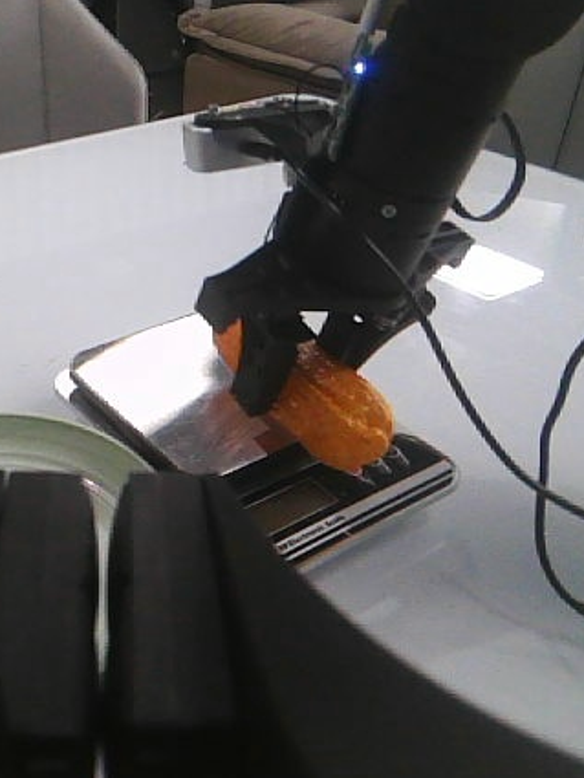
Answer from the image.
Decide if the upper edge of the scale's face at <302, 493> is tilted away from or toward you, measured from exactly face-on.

Away from me.

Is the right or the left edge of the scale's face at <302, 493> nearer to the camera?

The left edge.

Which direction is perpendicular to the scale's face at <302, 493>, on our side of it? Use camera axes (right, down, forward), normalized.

x=0.16, y=-0.77, z=-0.62

